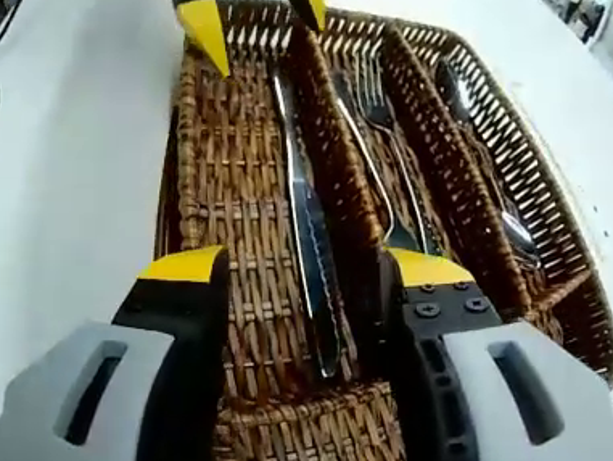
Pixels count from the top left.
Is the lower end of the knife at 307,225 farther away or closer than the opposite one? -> closer
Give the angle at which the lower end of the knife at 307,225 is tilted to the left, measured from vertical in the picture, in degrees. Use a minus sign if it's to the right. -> -10
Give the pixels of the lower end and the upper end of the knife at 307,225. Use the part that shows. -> 336,375 and 279,71
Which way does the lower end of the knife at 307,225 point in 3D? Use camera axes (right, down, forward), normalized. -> (0.17, 0.93, -0.32)
